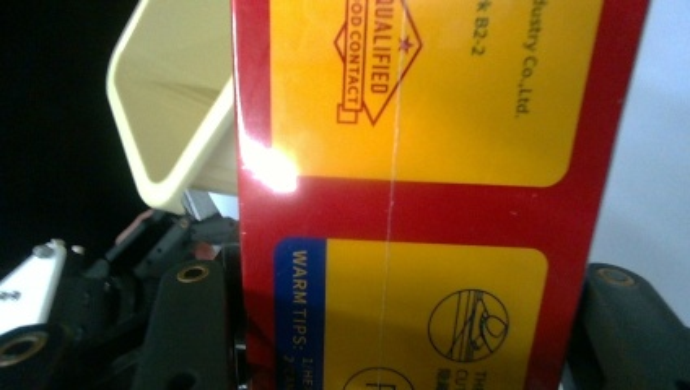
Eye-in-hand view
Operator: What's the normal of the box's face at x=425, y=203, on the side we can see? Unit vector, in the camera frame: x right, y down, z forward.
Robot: (-0.04, 0.24, -0.97)
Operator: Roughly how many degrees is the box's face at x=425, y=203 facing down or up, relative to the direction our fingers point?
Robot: 4° up
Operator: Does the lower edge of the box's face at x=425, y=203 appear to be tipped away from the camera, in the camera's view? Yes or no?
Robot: yes
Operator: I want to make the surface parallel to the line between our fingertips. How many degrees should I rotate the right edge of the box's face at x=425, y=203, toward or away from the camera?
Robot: turn it 3° away from the camera
